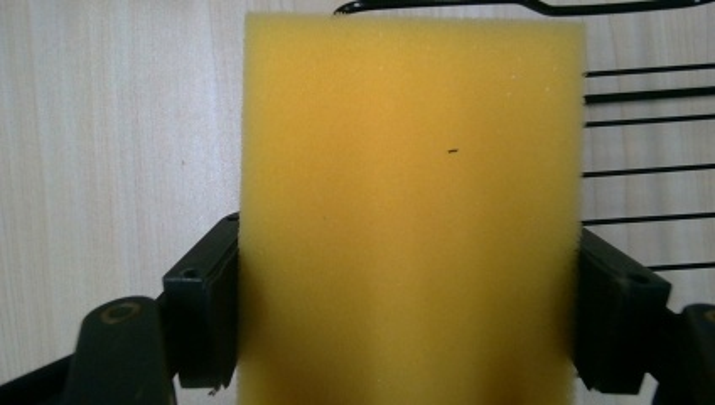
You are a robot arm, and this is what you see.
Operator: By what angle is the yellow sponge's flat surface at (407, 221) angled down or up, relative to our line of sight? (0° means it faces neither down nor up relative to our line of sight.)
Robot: down by 7°
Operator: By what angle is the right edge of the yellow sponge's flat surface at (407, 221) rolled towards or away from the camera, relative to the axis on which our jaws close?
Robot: away by 1°
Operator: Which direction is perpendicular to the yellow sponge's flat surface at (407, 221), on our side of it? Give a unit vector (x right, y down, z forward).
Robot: (0.02, 0.06, -1.00)
